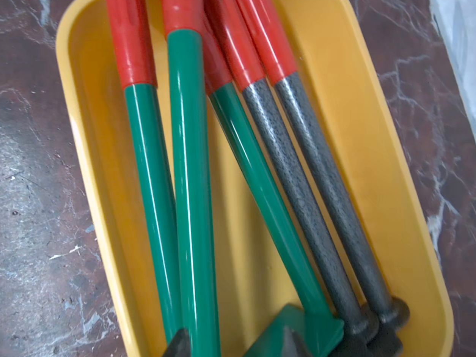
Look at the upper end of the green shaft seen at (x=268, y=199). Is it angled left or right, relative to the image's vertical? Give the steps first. Ends: upper (x=220, y=87); lower (x=320, y=319)
Result: Left.
